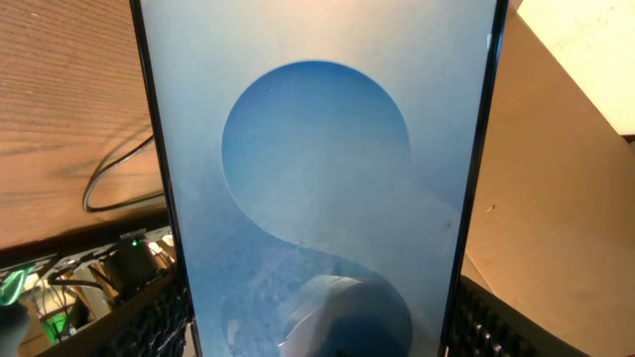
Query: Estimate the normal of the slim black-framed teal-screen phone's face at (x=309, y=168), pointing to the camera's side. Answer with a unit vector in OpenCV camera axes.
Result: (-0.02, 0.31, -0.95)
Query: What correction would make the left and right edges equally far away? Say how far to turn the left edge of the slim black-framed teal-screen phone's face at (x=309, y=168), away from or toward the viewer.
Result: Turn it toward the viewer by 3°.
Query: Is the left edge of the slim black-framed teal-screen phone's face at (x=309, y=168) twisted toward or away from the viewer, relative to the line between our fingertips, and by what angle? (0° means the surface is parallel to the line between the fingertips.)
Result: Away from the viewer by 1°.
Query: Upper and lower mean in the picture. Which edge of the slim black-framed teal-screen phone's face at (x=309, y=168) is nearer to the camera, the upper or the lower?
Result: The upper edge.
